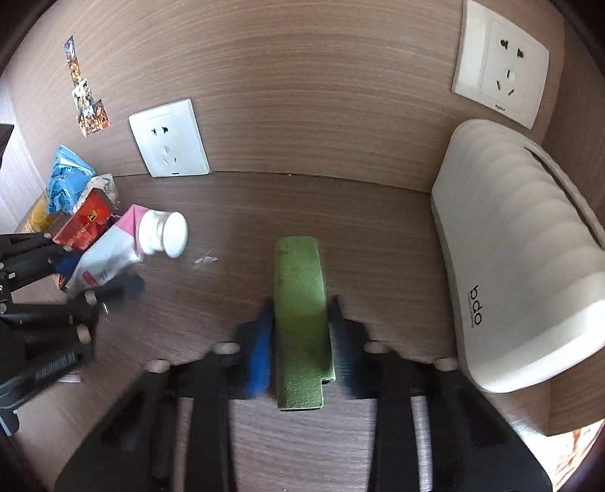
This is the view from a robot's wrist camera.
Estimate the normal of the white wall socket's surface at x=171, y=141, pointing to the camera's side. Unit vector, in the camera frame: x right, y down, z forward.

(-0.15, 0.76, -0.63)

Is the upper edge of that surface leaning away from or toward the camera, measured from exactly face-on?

toward the camera

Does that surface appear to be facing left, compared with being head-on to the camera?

yes

